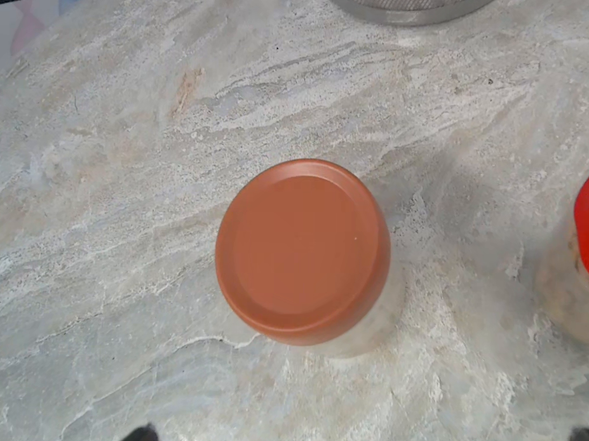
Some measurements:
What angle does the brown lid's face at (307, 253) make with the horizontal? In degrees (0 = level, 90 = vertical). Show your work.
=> Normal (right, down, forward): x=-0.29, y=-0.37, z=-0.88
Up: x=-0.33, y=-0.36, z=-0.87
Result: 2 degrees
